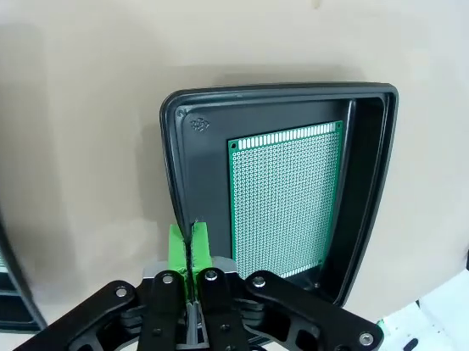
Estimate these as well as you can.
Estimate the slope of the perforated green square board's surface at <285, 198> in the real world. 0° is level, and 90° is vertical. 5 degrees.
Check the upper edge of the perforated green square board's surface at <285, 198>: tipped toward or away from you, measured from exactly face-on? Toward.
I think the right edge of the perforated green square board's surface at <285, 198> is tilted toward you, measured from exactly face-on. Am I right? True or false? False.
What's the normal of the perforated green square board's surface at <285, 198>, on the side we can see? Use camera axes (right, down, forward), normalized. (0.37, 0.41, -0.83)
